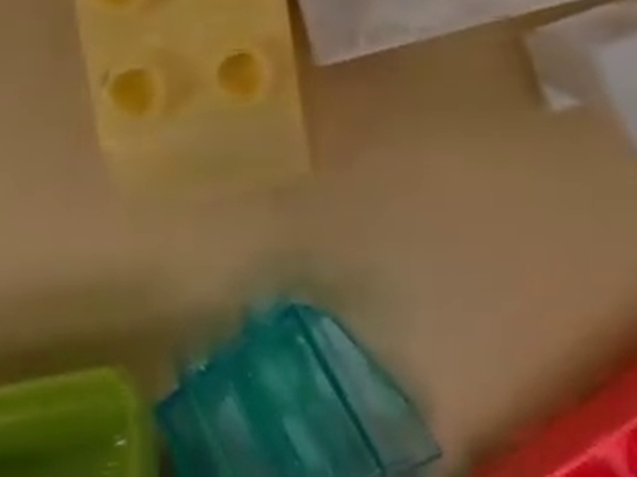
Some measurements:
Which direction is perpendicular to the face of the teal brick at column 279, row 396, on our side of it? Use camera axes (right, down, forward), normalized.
x=0.08, y=-0.04, z=-1.00
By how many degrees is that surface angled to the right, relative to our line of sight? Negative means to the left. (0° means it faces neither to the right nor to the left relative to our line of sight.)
2
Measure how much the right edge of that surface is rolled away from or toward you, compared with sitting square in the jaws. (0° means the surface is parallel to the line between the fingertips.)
Away by 1 degree.
